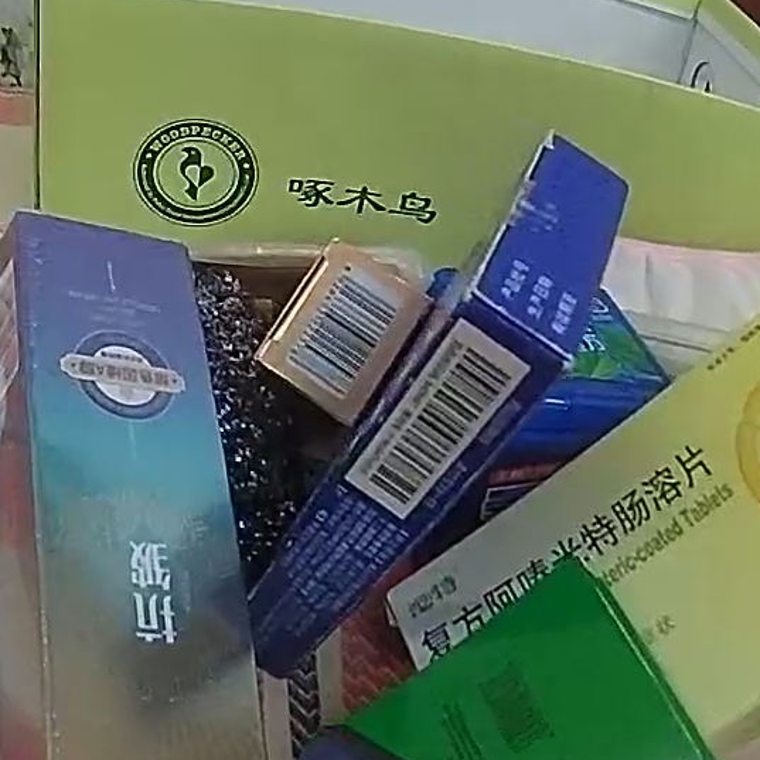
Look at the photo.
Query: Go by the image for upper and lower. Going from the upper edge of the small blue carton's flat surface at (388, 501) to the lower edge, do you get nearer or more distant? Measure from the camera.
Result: more distant
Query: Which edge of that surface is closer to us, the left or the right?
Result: right
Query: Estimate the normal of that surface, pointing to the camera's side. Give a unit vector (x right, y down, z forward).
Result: [-0.31, 0.61, -0.73]
